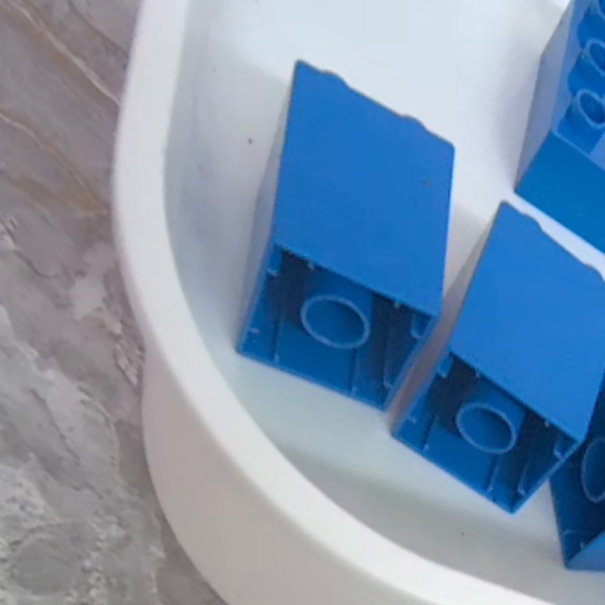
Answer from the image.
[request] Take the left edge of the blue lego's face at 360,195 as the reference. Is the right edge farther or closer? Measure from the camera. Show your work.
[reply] Normal (right, down, forward): x=0.27, y=-0.58, z=-0.77
Result: Farther.
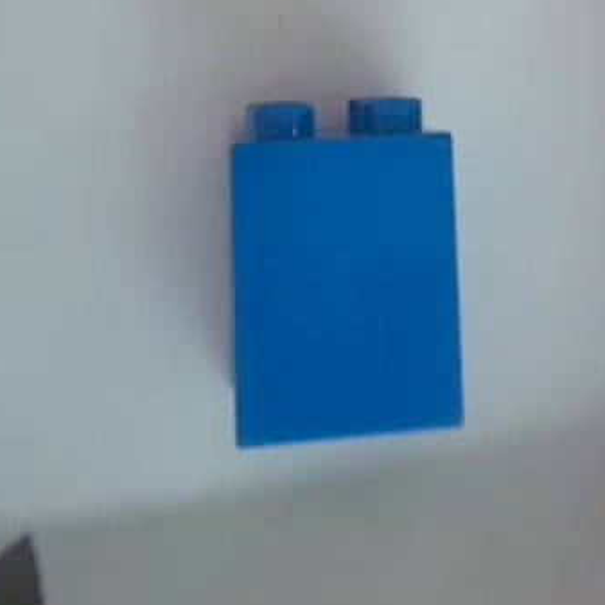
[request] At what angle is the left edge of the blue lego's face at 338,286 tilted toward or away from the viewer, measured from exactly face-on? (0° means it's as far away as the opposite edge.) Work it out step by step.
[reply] Normal (right, down, forward): x=0.06, y=0.16, z=-0.99
Result: Toward by 5 degrees.
